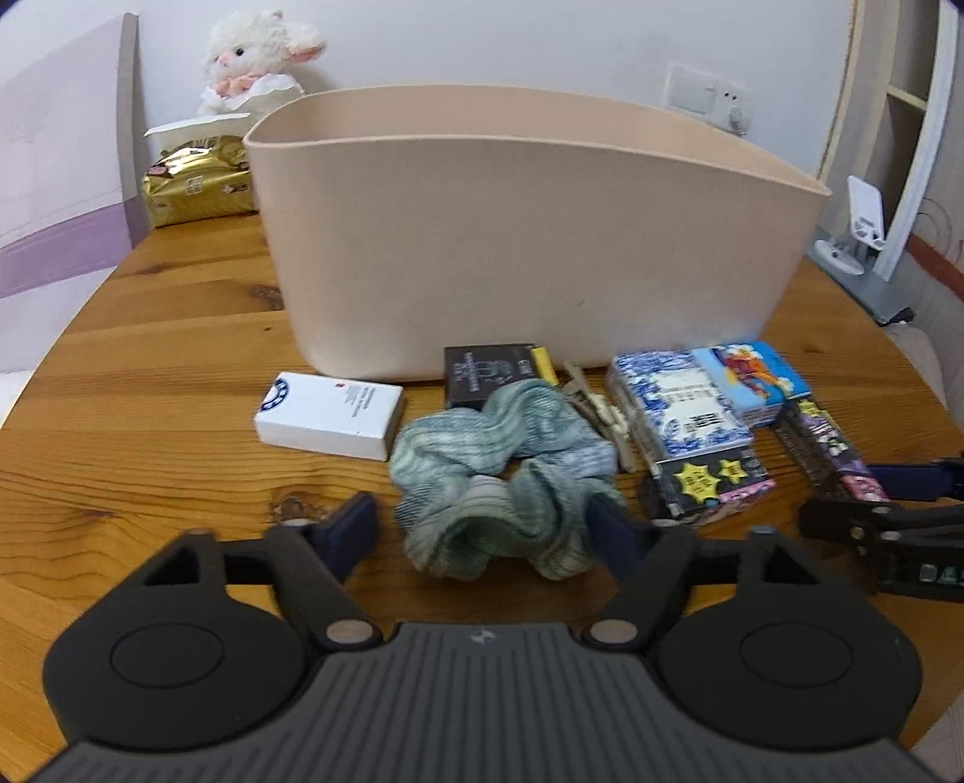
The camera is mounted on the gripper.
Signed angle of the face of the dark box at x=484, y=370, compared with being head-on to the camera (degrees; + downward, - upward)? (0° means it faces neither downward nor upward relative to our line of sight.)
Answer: -47
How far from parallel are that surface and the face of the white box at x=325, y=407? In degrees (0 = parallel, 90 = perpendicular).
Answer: 1°
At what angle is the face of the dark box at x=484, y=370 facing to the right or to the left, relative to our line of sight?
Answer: 5° to the right
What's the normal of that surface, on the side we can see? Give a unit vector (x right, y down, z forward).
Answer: (0.05, -0.70, -0.71)
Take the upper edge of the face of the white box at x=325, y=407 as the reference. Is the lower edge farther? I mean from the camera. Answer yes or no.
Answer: No
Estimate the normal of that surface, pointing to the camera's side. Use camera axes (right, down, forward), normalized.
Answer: (0.04, -0.70, -0.71)
